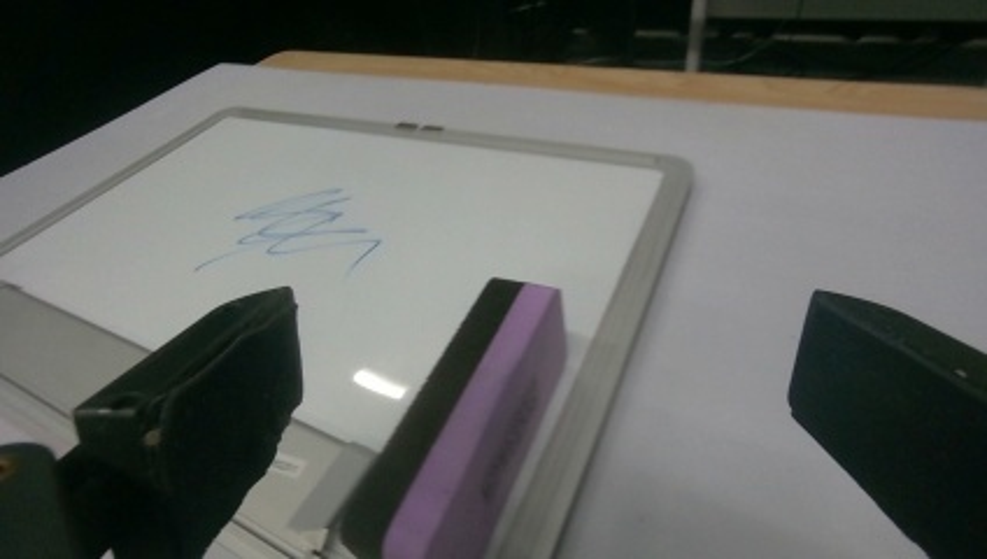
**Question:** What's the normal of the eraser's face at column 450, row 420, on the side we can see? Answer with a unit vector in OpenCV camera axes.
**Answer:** [-0.11, -0.69, -0.72]

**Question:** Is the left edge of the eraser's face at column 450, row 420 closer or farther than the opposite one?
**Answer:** farther

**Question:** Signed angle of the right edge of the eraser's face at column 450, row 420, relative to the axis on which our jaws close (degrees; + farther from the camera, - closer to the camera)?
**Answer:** -7

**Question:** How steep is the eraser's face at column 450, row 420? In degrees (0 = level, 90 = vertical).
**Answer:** 1 degree

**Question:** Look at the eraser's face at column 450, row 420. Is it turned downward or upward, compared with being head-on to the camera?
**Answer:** up

